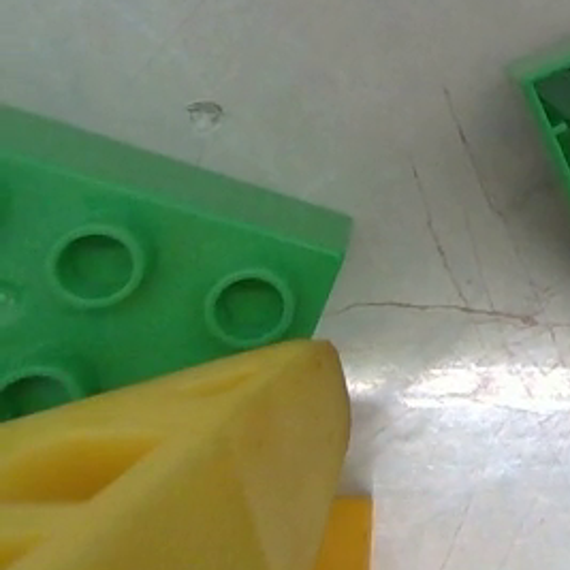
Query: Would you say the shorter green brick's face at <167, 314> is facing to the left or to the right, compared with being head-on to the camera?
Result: left
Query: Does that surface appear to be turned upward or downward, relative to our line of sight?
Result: down
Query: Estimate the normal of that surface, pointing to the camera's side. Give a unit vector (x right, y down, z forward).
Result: [-0.09, 0.29, -0.95]
